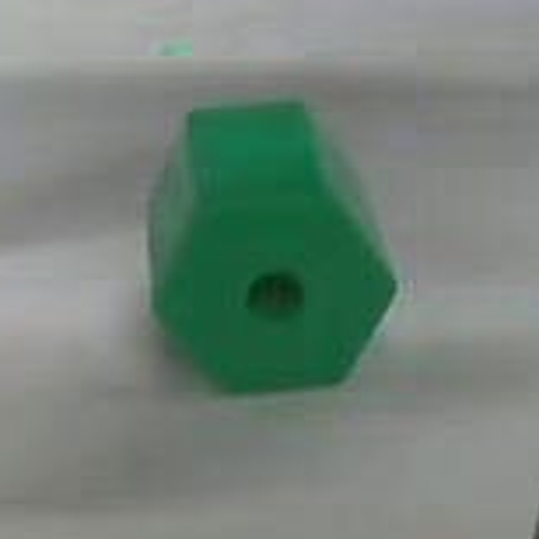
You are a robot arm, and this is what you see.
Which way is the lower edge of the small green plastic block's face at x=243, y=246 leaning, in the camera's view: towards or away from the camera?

away from the camera

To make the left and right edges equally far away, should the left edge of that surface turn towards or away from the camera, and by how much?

turn it away from the camera by 1 degree

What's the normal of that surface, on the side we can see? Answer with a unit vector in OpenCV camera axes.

(0.02, 0.44, -0.90)

